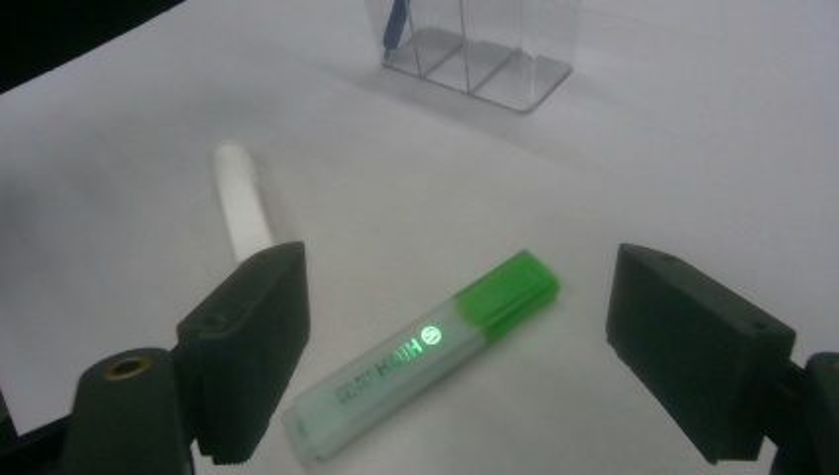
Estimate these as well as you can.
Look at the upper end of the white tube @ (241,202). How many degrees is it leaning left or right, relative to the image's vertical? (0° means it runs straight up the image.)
Left by 12 degrees
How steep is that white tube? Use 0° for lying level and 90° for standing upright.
1 degree
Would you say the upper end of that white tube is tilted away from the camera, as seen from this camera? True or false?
True
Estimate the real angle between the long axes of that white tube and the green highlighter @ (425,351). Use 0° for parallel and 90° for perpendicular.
80 degrees
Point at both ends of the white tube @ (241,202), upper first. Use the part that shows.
(228,142) and (254,259)
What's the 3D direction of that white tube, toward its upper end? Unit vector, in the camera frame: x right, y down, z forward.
x=-0.39, y=-0.71, z=0.59
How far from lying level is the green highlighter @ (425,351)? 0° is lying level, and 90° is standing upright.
1 degree
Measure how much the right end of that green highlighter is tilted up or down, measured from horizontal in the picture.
Up by 34 degrees
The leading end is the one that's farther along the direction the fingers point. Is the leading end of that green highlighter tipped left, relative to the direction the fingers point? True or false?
False
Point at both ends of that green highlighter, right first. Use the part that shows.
(548,267) and (290,442)
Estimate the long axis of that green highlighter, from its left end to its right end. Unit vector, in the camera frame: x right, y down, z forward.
x=0.83, y=-0.50, z=0.23
